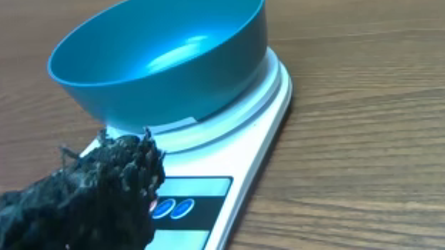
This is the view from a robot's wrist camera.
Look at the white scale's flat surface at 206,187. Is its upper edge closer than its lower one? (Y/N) N
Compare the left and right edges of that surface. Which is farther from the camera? the left edge
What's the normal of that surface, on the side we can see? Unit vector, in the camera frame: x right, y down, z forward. [-0.35, -0.68, -0.65]
